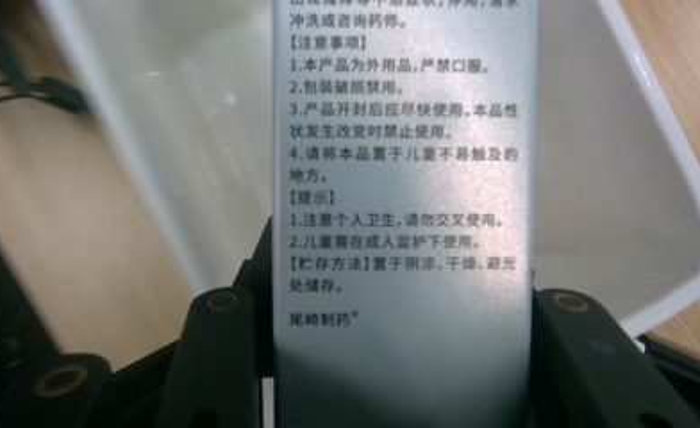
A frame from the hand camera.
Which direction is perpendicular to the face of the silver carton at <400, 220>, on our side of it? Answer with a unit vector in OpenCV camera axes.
x=0.06, y=0.05, z=-1.00
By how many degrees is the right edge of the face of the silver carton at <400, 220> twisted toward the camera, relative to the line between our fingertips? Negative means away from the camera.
-1
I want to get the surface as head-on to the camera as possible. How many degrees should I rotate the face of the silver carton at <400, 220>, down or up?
Turn it 4° up
